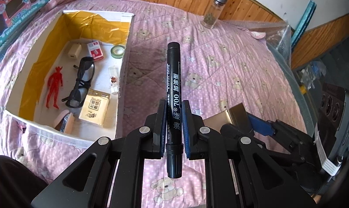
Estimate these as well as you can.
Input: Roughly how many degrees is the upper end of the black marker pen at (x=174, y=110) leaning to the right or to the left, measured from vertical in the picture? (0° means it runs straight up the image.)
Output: 1 deg left.
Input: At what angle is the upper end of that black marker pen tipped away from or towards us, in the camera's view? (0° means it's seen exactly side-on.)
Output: 8 deg away.
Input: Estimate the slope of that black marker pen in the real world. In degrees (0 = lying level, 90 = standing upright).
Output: 16 deg.
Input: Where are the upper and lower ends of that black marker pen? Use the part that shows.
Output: (x=173, y=42) and (x=175, y=178)
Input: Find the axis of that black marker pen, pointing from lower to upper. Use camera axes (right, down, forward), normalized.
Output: [-0.01, -0.99, 0.16]
